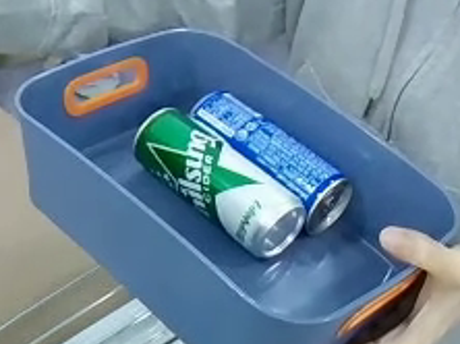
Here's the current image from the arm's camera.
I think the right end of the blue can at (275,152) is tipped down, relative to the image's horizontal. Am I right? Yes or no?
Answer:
Yes
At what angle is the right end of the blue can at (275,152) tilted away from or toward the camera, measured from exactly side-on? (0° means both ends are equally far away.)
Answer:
26 degrees toward the camera
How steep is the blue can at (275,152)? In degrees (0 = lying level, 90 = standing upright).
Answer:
2 degrees
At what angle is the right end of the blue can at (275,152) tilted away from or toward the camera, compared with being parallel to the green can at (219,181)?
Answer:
1 degree away from the camera
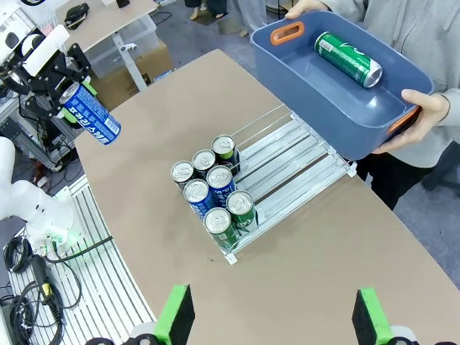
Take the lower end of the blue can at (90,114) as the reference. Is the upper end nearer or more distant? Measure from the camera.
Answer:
Nearer
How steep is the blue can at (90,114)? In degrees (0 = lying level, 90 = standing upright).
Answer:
75 degrees
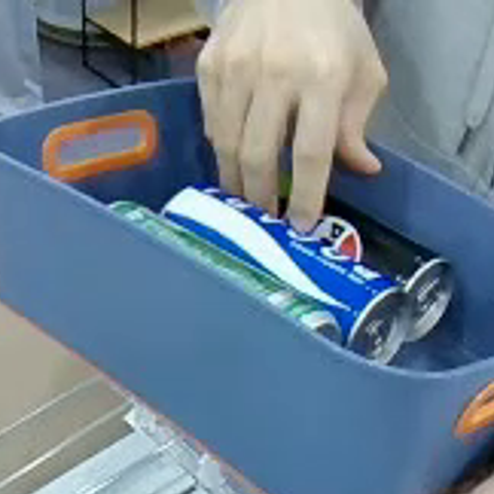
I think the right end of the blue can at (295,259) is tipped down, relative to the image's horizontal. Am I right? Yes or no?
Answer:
Yes
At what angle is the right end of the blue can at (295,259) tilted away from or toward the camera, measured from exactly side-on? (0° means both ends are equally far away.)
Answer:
27 degrees toward the camera
